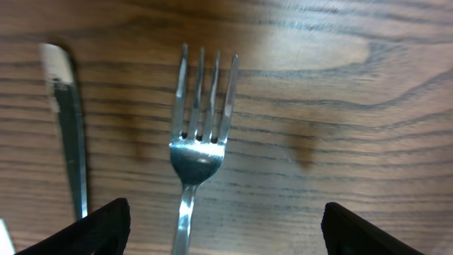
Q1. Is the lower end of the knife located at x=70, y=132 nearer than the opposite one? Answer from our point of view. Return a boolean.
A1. false

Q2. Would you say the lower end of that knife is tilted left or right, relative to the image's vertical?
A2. right

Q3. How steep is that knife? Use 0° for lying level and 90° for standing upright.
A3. 1 degree

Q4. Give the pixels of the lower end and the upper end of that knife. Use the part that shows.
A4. x=84, y=217 and x=57, y=44

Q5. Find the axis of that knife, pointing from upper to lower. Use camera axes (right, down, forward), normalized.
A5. x=-0.14, y=0.90, z=0.41

